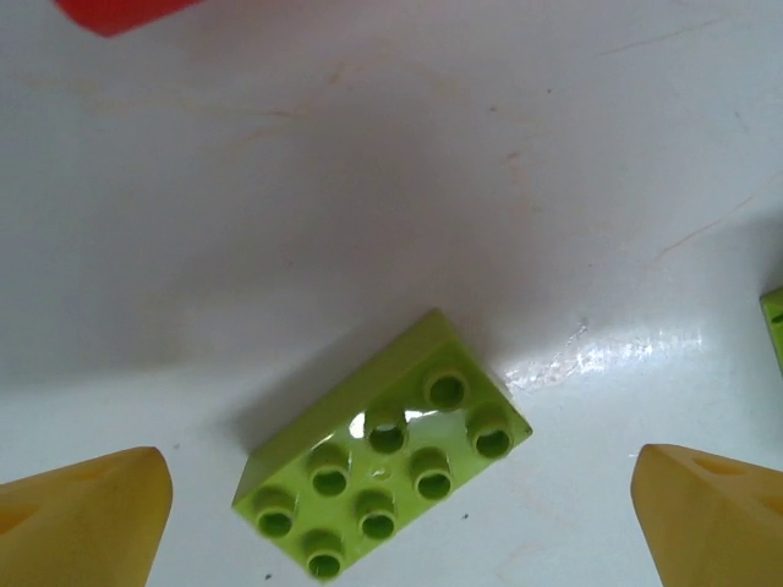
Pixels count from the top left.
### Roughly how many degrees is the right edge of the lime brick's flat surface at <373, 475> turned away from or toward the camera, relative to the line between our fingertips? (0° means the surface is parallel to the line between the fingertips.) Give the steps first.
Normal (right, down, forward): x=0.07, y=0.28, z=-0.96
Line between the fingertips: x=1.00, y=-0.02, z=-0.02
Result: 5° away

